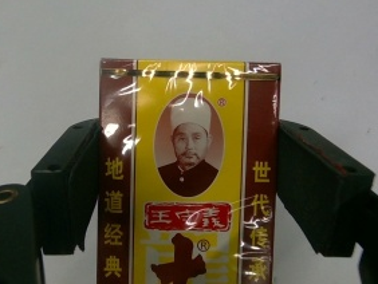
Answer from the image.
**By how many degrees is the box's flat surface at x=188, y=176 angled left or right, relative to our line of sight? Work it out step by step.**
Normal (right, down, forward): (0.09, 0.08, -0.99)
Result: 5° right.

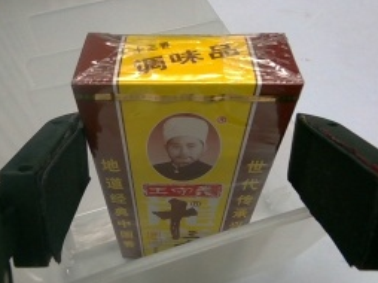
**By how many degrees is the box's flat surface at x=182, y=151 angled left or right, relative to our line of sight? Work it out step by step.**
Normal (right, down, forward): (0.05, 0.71, -0.70)
Result: 3° right.

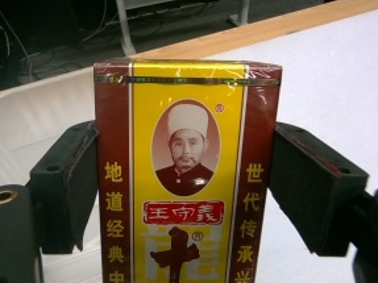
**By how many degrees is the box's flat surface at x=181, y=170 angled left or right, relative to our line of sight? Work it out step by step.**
Normal (right, down, forward): (0.11, 0.25, -0.96)
Result: 5° right.

